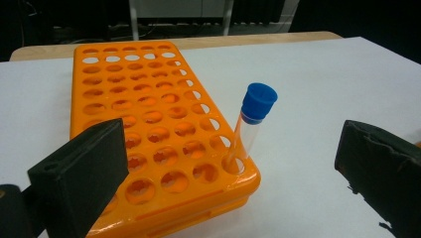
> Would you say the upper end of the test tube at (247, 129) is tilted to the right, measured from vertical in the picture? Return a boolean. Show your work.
Ends: upper (265, 84); lower (229, 173)
Result: true
